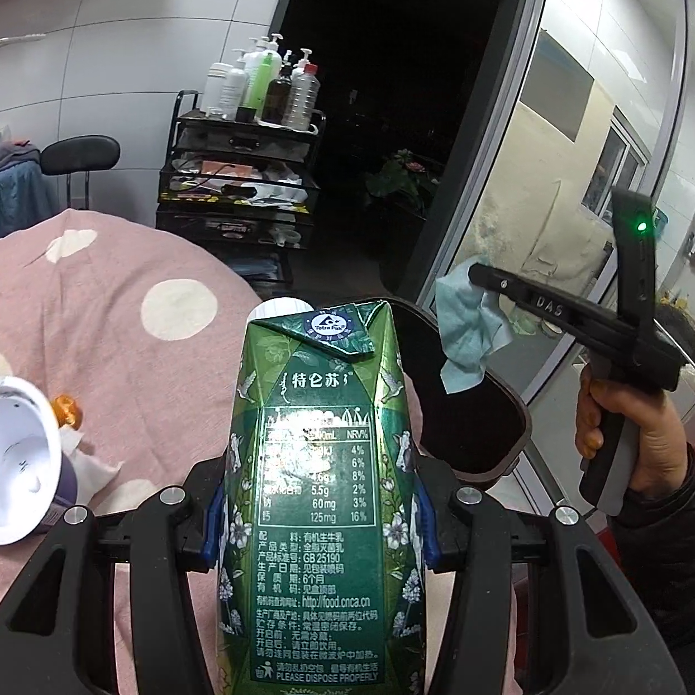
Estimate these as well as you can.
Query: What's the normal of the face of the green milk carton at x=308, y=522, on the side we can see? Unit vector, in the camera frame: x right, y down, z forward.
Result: [0.03, -0.60, -0.80]
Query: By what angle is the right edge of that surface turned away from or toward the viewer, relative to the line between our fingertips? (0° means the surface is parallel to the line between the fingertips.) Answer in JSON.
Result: {"direction": "toward", "degrees": 2}
